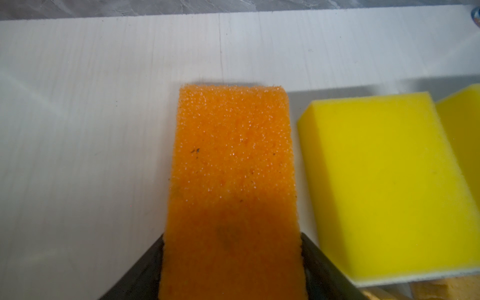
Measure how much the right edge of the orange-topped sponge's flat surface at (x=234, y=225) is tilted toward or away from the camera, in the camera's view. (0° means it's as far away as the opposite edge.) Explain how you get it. Normal (right, down, forward): [0.06, -0.27, -0.96]
Result: Away by 2°.
